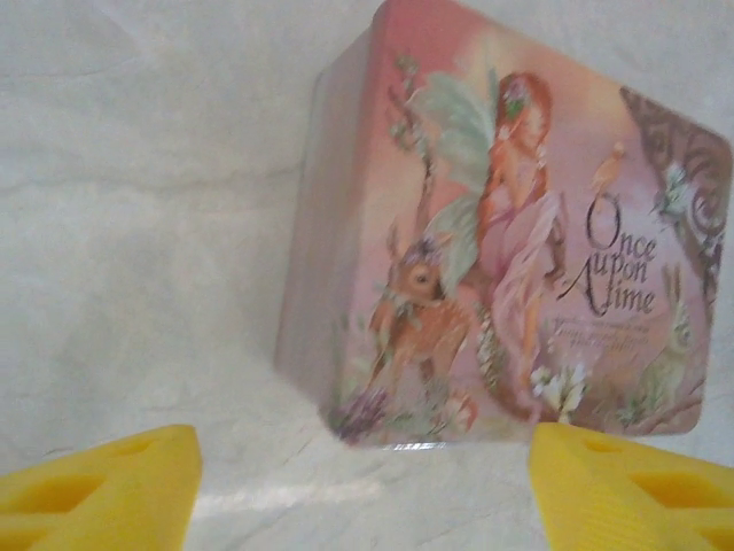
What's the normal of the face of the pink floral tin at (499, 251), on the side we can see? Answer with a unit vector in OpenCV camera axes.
[0.45, 0.05, -0.89]
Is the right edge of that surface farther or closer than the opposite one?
Farther
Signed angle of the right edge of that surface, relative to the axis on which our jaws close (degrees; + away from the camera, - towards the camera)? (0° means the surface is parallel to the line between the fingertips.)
26
